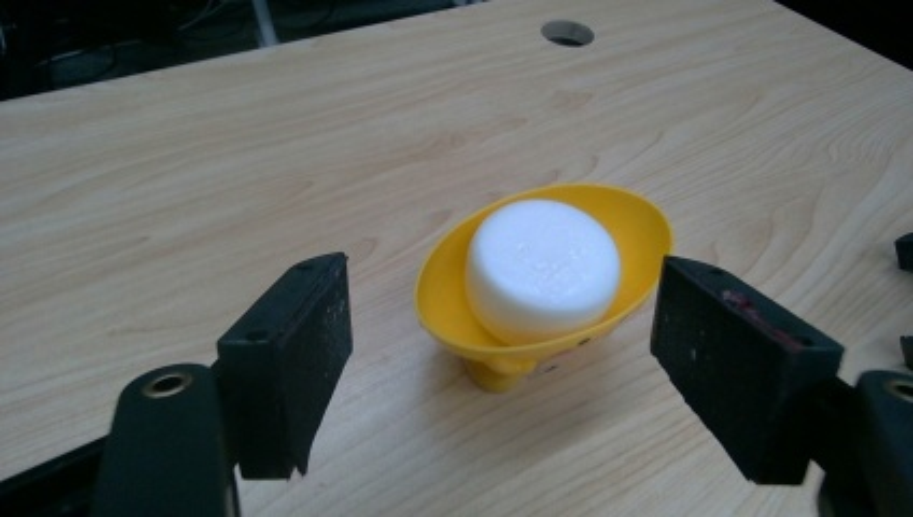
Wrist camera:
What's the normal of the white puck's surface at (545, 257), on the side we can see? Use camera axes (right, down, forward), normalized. (0.05, -0.60, -0.80)
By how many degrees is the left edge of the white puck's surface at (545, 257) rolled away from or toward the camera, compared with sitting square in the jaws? 3° toward the camera
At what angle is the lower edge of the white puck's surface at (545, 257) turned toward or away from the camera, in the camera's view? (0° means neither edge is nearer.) 38° toward the camera
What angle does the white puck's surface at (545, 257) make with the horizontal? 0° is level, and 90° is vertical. 0°
